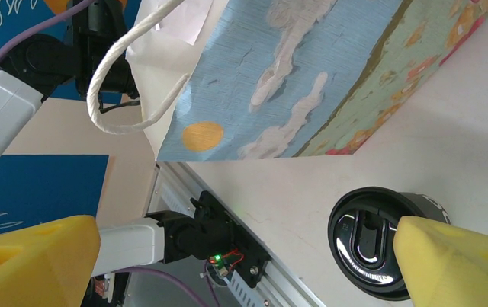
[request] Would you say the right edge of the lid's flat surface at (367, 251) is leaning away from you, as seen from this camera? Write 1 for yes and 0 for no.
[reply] 0
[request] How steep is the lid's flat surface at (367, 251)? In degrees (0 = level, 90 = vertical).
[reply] 2°.
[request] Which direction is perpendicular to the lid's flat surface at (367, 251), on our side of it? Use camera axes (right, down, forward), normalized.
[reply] [-0.76, 0.02, -0.66]
